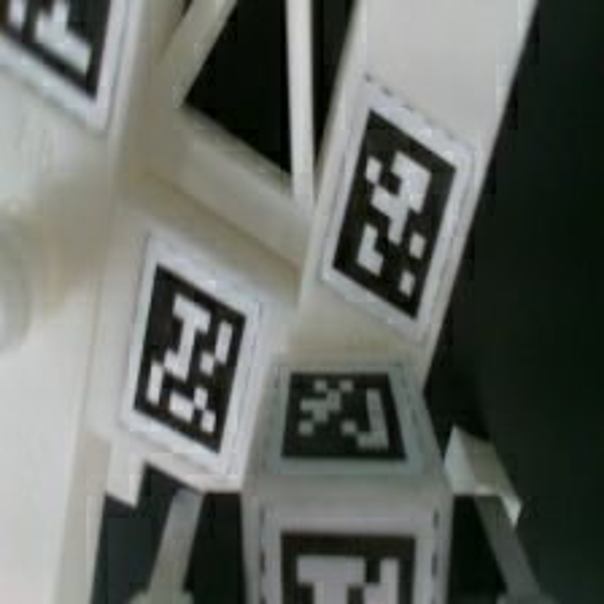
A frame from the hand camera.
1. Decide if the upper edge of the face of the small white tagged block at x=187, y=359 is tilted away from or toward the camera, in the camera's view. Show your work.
Normal (right, down, forward): x=0.01, y=0.30, z=-0.95
Result: Toward
